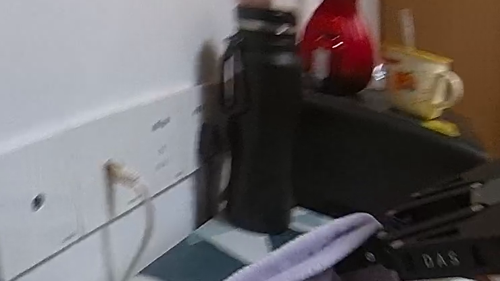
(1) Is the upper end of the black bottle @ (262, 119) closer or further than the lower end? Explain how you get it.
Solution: Ends: upper (258, 7); lower (257, 231)
Axis, lower to upper (right, down, forward): [0.05, -0.97, -0.25]
Result: closer
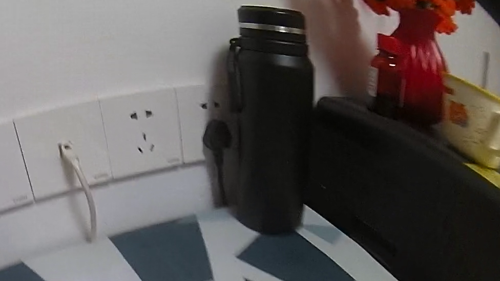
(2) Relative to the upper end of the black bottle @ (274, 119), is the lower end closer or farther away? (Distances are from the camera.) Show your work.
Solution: Ends: lower (271, 234); upper (263, 6)
Axis, upper to lower (right, down, forward): [-0.01, 0.96, 0.29]
Result: farther away
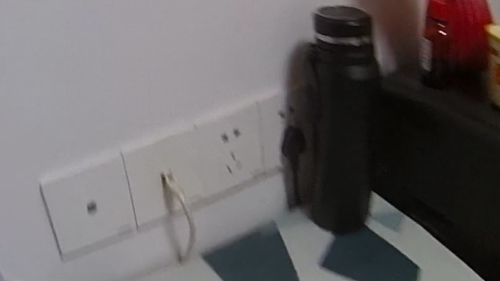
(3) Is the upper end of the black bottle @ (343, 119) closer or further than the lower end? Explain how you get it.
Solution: Ends: upper (337, 6); lower (335, 233)
Axis, lower to upper (right, down, forward): [-0.05, -0.89, -0.45]
Result: closer
